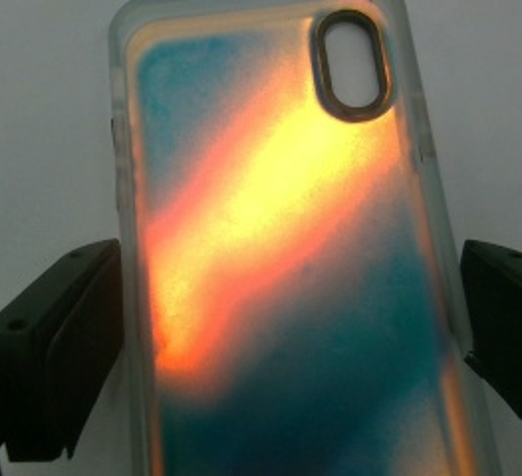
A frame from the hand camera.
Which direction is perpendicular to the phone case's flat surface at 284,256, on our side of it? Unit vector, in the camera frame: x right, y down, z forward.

(-0.01, -0.16, -0.99)

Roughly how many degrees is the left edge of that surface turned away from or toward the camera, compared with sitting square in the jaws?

Away from the camera by 2 deg.

